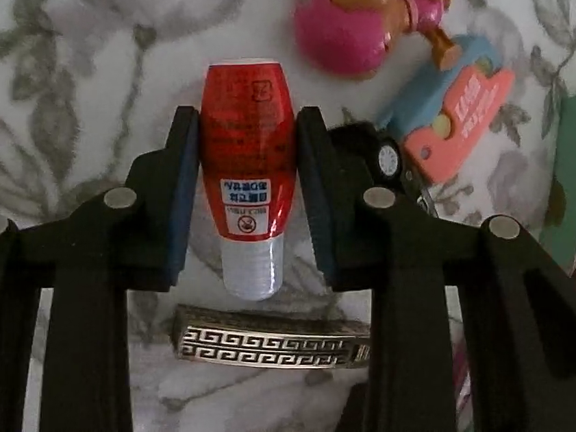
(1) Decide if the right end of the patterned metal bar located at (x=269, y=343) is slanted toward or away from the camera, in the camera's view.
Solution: away from the camera
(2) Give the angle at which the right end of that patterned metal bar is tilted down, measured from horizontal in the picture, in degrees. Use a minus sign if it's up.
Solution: 5
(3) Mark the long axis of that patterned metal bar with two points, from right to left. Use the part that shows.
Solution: (x=369, y=346) and (x=170, y=329)
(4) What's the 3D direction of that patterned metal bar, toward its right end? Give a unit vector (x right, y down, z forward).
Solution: [0.90, 0.20, 0.38]
